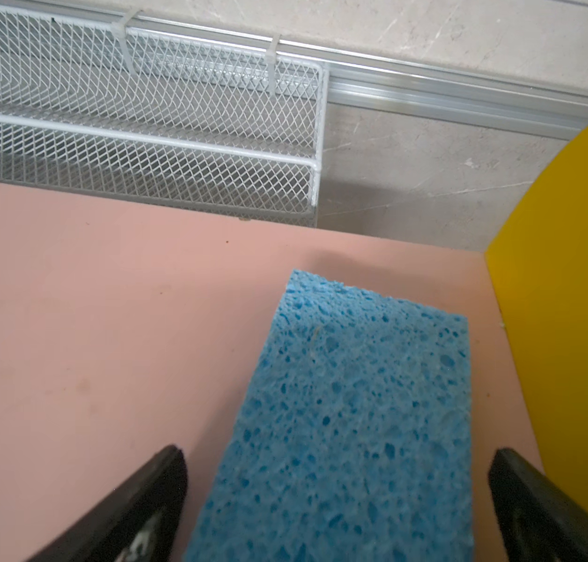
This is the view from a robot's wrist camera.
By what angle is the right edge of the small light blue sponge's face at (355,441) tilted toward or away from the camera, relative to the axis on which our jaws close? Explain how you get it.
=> Normal (right, down, forward): (0.00, -0.60, -0.80)
Line between the fingertips: (0.99, 0.00, -0.13)
Result: away by 6°
